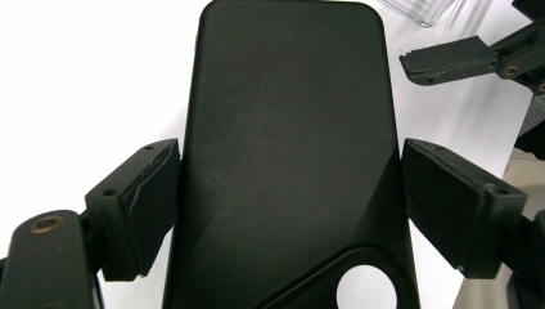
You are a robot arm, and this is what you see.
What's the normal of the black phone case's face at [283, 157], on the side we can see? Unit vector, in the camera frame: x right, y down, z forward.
x=0.01, y=-0.29, z=-0.96
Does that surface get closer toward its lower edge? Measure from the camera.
Yes.
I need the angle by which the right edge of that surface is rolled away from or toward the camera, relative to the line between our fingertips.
0 deg.
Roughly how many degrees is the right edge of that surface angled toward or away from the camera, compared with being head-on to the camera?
3 deg away.
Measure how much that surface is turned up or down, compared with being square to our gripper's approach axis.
34 deg up.
